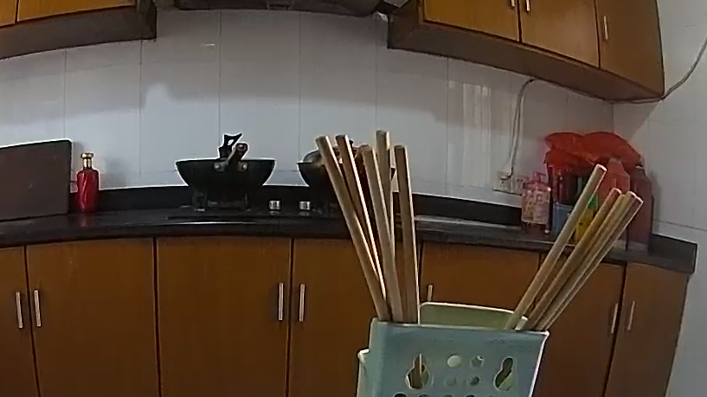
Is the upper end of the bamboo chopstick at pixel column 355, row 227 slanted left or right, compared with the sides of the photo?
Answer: Left
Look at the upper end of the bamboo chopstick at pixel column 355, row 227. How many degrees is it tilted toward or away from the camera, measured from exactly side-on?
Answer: 14 deg toward
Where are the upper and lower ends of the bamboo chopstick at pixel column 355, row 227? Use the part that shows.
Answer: column 320, row 136 and column 386, row 320
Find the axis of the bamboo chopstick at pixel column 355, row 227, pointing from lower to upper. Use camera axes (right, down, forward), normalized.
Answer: [-0.32, -0.93, -0.18]
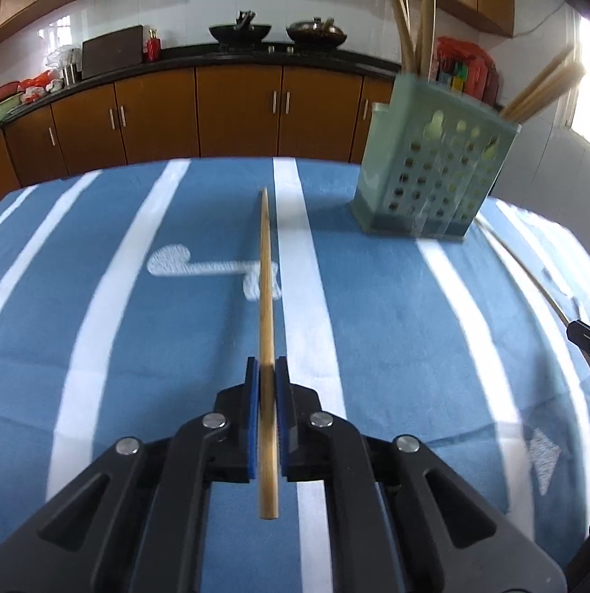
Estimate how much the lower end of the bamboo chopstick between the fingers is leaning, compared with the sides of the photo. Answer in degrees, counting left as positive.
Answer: -1
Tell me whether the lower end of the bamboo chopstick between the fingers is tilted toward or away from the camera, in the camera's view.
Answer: Toward
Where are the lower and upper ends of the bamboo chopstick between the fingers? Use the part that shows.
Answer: column 269, row 519 and column 264, row 188
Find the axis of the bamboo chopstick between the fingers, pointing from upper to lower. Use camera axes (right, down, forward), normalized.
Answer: [0.08, 0.71, -0.70]
